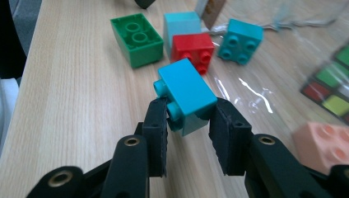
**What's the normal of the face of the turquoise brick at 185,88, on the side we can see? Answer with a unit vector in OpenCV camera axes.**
[-0.01, -0.52, -0.85]

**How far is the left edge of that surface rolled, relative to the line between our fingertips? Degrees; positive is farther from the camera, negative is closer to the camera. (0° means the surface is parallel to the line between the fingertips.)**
1

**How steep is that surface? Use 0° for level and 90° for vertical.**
5°

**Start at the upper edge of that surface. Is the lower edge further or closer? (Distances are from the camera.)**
Closer

